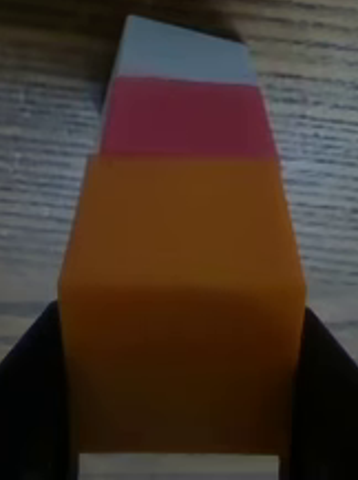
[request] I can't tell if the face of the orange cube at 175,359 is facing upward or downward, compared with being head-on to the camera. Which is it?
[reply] Down.
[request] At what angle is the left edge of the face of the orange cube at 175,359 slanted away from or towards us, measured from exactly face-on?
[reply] 0°.
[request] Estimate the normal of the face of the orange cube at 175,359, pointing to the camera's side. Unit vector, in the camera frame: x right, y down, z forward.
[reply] (0.01, 0.49, -0.87)
